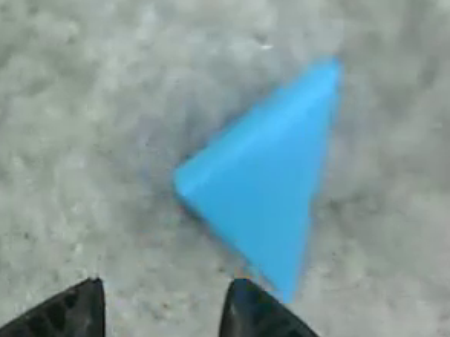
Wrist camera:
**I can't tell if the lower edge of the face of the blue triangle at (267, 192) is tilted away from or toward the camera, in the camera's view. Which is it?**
away from the camera

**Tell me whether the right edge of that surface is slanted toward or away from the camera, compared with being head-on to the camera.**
away from the camera

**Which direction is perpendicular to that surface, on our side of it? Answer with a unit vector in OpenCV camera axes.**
(0.13, 0.52, -0.84)

